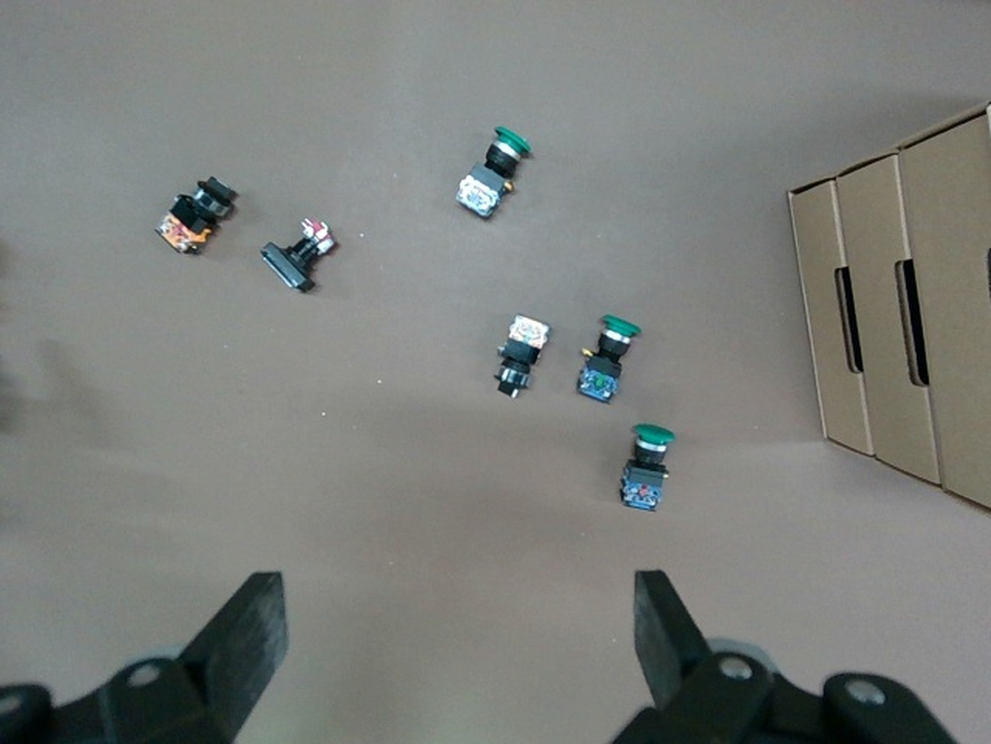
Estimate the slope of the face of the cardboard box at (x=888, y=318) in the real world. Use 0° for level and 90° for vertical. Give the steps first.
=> Normal (right, down, forward): (-0.98, 0.19, 0.07)
Up: (-0.07, 0.10, -0.99)
Result: 89°
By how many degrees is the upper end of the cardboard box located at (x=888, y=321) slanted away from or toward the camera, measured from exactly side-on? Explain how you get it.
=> Ends: upper (x=867, y=160); lower (x=908, y=483)
Axis, lower to upper (right, down, forward): (-0.19, -0.98, -0.10)
Result: toward by 7°
